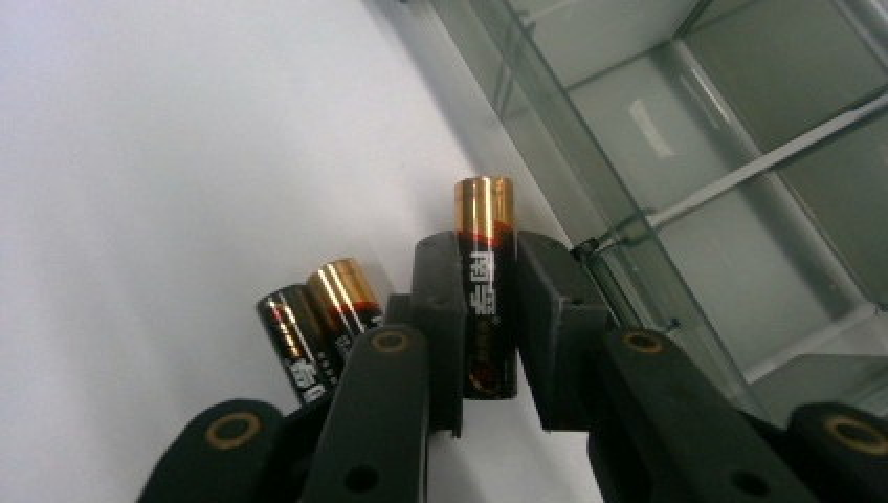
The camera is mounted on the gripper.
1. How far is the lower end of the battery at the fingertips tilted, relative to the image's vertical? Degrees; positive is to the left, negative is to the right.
-3
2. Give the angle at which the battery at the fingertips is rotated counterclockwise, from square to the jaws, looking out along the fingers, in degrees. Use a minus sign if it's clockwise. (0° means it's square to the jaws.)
3
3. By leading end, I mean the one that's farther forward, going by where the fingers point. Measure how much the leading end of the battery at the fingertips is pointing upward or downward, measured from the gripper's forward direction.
73 degrees up
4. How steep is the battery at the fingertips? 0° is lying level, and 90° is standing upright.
12 degrees
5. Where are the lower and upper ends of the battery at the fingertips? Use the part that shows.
(494,399) and (483,176)
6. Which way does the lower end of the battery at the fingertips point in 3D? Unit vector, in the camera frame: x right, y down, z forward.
x=0.05, y=1.00, z=0.01
